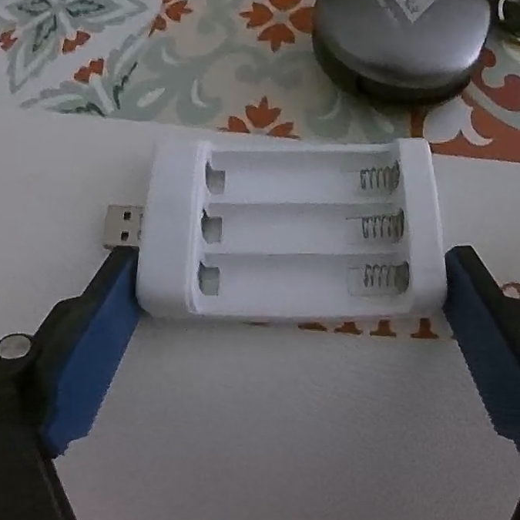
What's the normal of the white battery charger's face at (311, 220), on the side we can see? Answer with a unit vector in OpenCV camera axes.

[-0.12, -0.25, -0.96]

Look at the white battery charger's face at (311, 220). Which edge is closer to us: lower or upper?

lower

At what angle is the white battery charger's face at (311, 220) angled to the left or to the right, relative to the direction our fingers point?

5 degrees left

